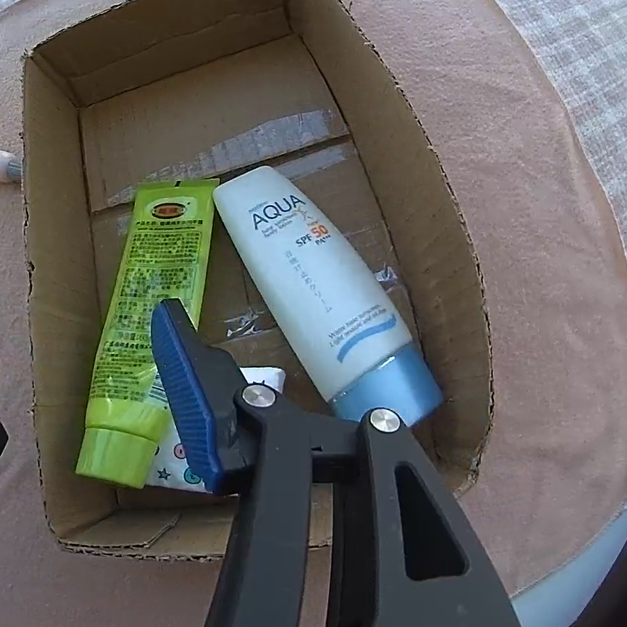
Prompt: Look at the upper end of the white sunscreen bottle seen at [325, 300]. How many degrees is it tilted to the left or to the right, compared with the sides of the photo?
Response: To the left by 33°.

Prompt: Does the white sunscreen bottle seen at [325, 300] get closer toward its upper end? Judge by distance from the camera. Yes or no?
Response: No.

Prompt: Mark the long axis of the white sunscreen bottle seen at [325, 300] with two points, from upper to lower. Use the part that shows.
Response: [233, 173] and [404, 433]

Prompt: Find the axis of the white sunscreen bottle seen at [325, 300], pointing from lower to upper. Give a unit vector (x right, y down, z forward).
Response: (-0.55, -0.79, 0.27)

